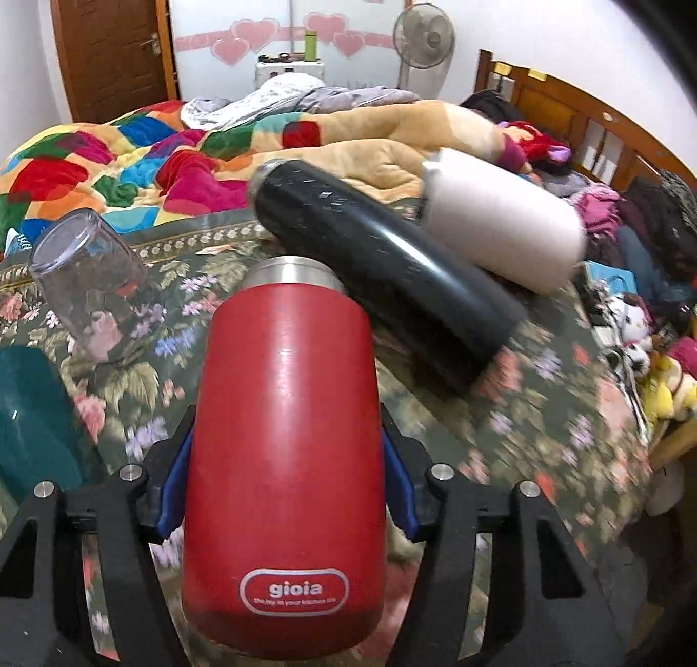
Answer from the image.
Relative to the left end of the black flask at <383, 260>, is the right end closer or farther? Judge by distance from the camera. Closer.
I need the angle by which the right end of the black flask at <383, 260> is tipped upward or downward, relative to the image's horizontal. 38 deg downward.
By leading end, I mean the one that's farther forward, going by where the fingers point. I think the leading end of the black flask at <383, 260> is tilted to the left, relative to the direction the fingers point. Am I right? Yes.
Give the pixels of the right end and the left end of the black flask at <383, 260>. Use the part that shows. <496, 359> and <258, 175>
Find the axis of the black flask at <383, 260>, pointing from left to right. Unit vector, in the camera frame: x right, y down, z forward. [0.68, 0.66, -0.32]
